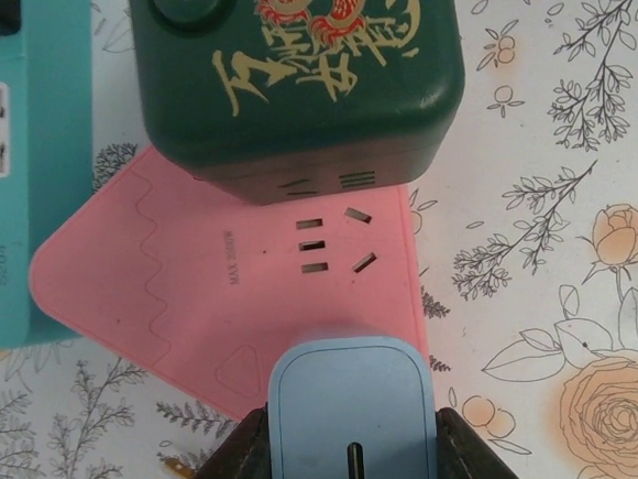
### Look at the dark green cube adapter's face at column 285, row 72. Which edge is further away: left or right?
Left.

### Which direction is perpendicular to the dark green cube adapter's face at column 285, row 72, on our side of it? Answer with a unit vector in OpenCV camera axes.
(-0.11, -0.01, -0.99)

